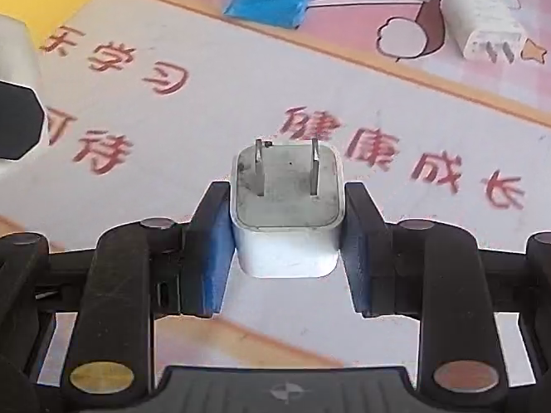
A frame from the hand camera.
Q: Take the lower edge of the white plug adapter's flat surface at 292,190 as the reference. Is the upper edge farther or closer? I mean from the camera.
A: Farther
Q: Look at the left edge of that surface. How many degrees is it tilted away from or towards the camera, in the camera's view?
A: 3 degrees away
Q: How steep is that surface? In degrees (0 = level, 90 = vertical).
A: 12 degrees
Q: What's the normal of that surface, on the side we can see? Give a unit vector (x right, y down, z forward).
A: (-0.07, -0.48, -0.88)
